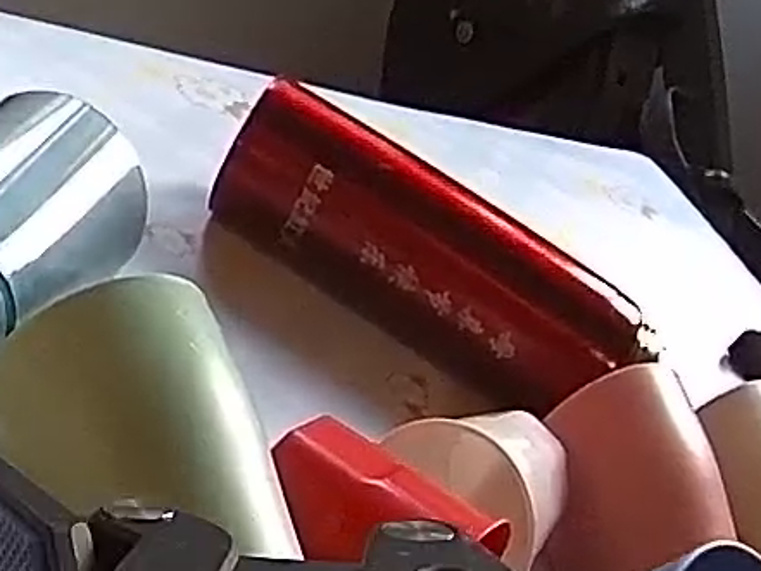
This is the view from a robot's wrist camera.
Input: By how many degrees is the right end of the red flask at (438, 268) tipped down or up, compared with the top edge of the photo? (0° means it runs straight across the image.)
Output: down by 32°
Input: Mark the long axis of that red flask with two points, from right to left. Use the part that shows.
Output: (637, 396) and (232, 145)
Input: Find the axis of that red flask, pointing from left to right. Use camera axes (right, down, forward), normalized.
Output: (0.86, 0.50, -0.01)
